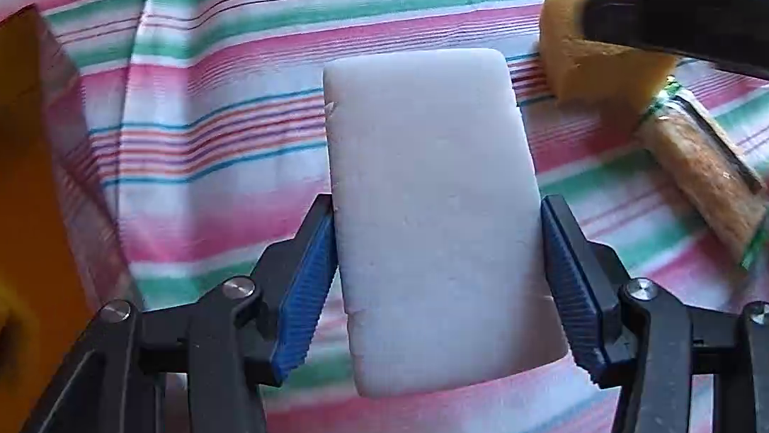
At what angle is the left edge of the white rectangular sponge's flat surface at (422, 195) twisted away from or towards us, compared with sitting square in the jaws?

towards by 5 deg

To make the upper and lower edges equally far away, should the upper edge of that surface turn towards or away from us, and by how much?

turn it towards us by 13 deg

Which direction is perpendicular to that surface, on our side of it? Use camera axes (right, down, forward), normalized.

(-0.02, -0.17, -0.99)

